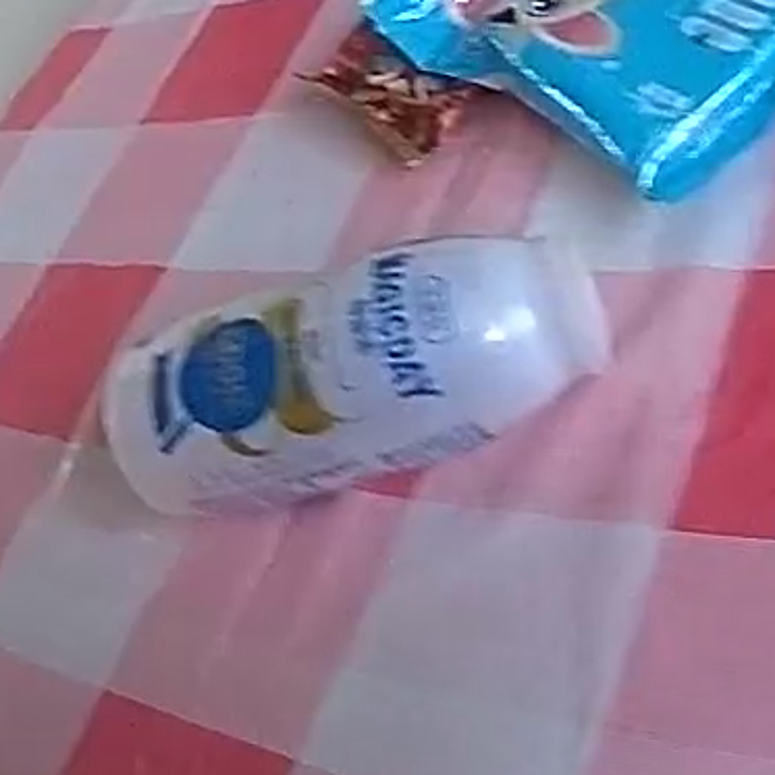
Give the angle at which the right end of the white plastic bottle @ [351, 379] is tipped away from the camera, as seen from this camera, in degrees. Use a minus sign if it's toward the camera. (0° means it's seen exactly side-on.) -21
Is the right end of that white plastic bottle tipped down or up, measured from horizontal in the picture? up
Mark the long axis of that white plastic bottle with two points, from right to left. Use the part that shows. [599, 293] and [100, 456]
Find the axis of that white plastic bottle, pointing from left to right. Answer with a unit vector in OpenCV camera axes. x=0.90, y=-0.30, z=-0.32
